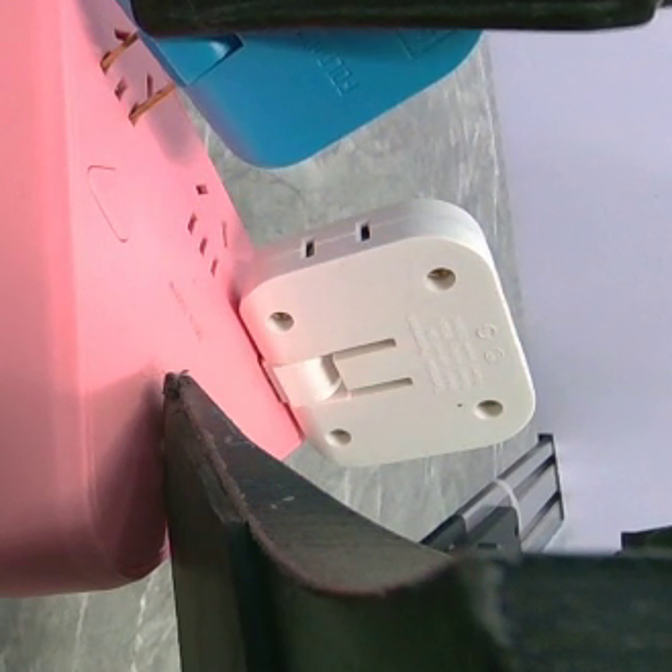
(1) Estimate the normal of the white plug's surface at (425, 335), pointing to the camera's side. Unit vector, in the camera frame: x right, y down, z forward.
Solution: [-0.08, 0.65, -0.76]
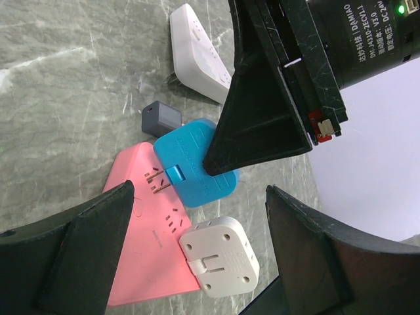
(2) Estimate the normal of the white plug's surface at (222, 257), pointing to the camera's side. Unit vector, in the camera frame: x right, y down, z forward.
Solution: [-0.32, 0.21, -0.92]
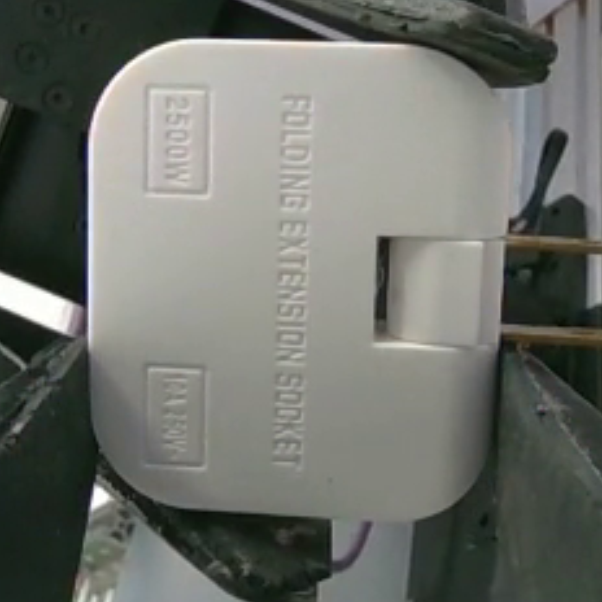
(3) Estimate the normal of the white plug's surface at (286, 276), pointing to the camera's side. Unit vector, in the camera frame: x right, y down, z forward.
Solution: [-0.09, 0.14, -0.99]
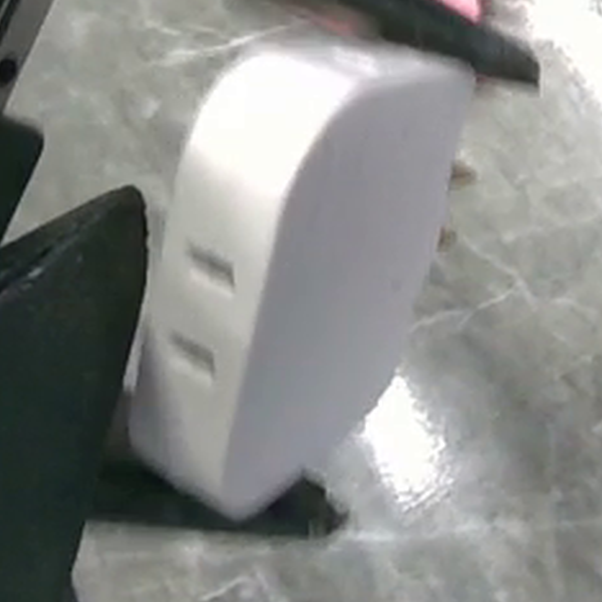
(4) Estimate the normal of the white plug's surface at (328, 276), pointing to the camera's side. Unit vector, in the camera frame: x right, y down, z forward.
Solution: [0.77, 0.43, -0.48]
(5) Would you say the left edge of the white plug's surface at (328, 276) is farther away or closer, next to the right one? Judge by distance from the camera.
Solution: Closer.
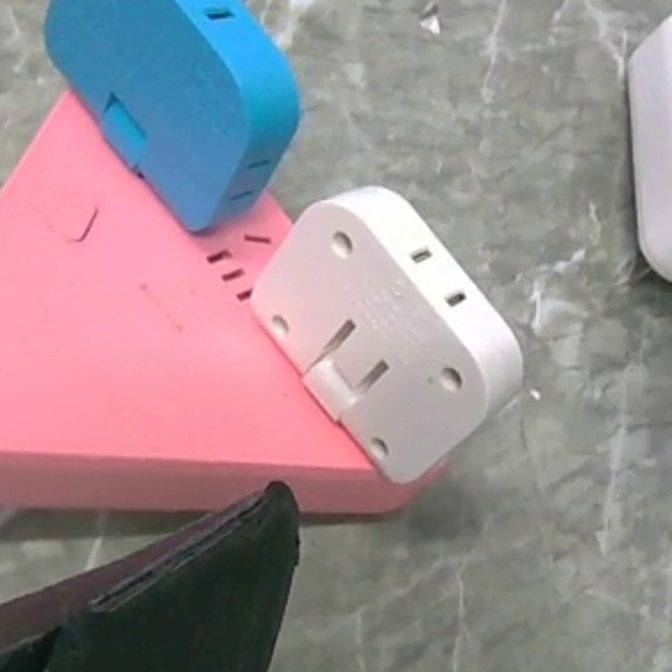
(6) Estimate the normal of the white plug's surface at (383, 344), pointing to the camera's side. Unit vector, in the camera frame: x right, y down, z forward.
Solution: [-0.67, 0.36, -0.65]
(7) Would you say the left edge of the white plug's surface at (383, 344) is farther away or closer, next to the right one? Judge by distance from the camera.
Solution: Farther away.
